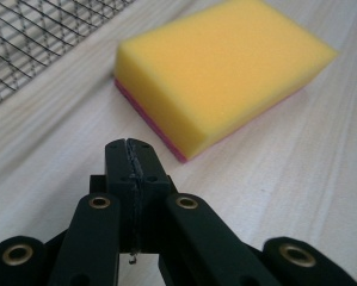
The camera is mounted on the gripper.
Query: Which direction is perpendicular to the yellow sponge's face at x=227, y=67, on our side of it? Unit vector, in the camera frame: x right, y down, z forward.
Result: x=0.30, y=-0.47, z=-0.83
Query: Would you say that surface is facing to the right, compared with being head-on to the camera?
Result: Yep.
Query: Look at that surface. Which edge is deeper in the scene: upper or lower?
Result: Upper.
